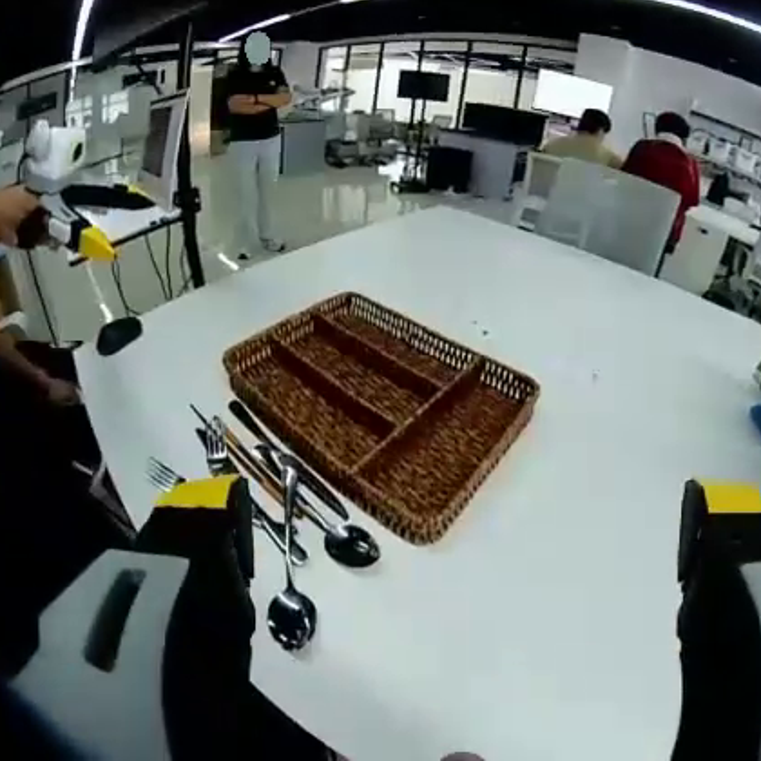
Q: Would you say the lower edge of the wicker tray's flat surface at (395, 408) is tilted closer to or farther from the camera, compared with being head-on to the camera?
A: closer
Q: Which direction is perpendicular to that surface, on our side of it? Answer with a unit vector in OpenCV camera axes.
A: [0.01, -0.72, -0.69]
